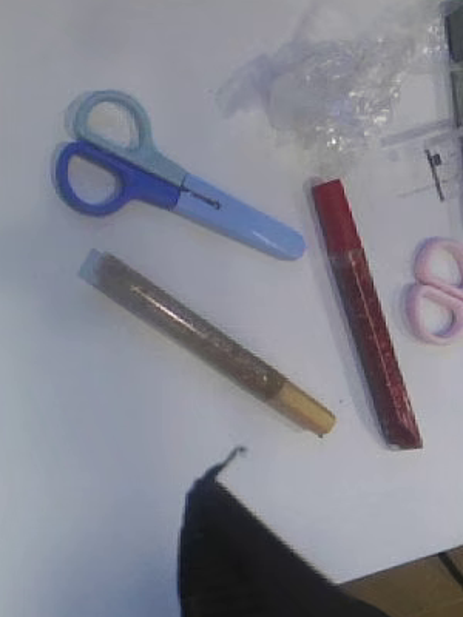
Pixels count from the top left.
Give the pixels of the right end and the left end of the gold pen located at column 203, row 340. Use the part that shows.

column 331, row 428 and column 86, row 259

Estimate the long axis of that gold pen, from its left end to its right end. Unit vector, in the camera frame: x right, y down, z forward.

[0.74, 0.54, 0.40]

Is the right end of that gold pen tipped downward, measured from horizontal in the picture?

yes

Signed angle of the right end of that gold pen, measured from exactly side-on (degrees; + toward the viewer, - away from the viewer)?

-25

